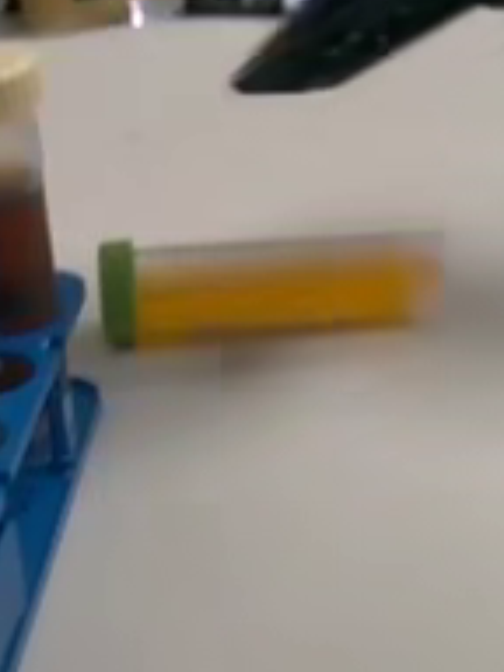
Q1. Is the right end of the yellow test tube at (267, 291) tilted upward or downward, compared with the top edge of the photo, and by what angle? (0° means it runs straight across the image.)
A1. 3° upward

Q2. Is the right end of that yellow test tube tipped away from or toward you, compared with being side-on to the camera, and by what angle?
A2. 5° away from me

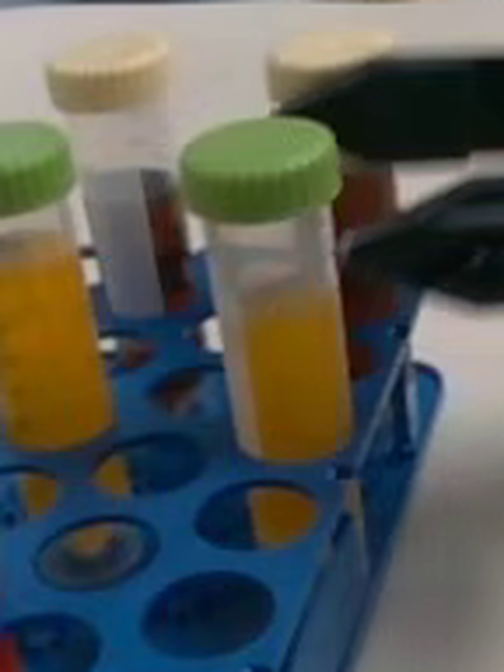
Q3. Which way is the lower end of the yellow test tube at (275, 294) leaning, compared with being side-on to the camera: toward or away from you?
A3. Away from me

